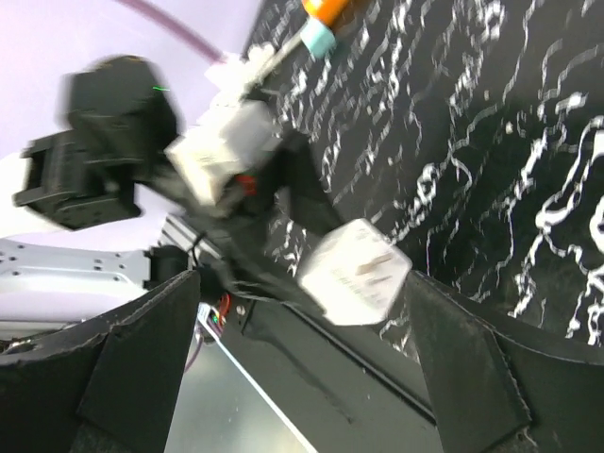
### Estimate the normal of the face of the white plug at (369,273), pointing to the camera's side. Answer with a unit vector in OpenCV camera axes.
[0.38, -0.26, -0.89]

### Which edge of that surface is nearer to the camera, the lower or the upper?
The lower edge

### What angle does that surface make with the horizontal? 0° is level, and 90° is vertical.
67 degrees

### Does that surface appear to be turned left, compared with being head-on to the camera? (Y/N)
N

